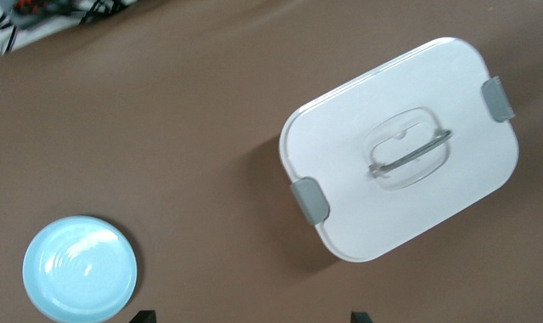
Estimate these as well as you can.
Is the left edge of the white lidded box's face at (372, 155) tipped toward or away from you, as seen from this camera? toward me
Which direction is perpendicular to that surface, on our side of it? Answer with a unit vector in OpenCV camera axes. [0.10, -0.07, -0.99]
